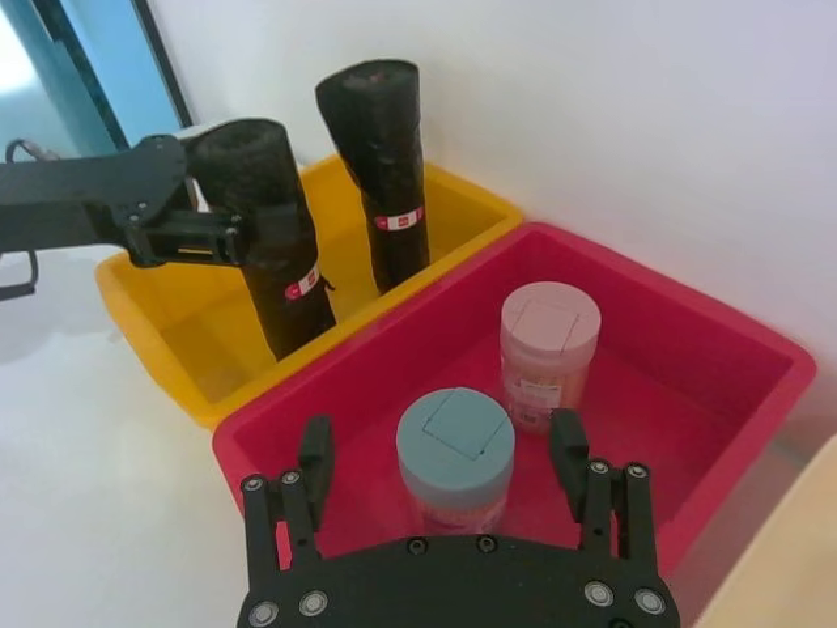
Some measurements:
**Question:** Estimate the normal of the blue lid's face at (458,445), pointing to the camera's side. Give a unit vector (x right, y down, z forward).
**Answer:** [-0.11, -0.67, -0.74]

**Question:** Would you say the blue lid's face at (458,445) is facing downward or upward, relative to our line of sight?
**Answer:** Up.

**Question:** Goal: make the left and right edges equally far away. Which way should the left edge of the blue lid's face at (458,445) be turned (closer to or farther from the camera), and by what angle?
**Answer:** Turn it closer to the camera by 3°.

